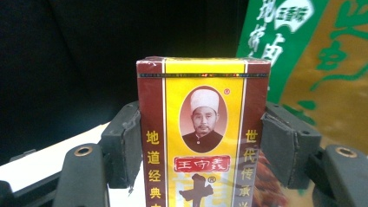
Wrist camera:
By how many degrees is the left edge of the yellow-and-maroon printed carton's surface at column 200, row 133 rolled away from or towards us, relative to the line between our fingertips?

1 degree towards

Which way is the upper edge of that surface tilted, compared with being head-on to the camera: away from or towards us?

towards

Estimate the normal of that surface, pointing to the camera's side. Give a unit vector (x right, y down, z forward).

[0.02, 0.26, -0.97]

